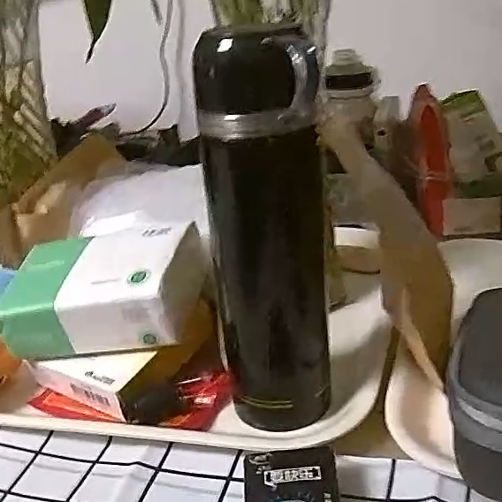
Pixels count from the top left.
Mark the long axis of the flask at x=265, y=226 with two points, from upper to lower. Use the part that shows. x=250, y=23 and x=284, y=432
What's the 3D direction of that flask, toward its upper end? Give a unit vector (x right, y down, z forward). (-0.09, -0.90, -0.43)
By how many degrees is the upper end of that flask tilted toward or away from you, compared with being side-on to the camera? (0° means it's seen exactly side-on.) toward by 26°
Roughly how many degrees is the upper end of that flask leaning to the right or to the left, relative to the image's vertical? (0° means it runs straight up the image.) left by 5°
